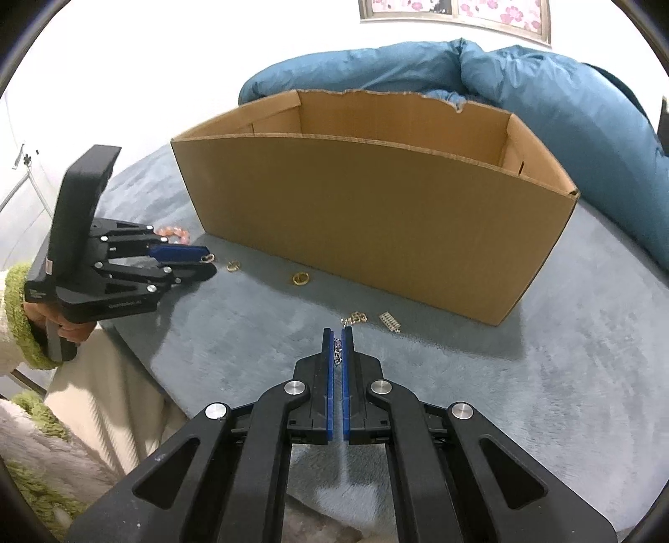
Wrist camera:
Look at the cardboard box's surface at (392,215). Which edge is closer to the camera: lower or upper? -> upper
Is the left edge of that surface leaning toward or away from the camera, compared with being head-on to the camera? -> away
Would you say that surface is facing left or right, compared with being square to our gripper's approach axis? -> left
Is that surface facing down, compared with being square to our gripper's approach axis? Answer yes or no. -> yes
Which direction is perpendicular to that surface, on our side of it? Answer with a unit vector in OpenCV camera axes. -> [-0.44, 0.70, -0.56]
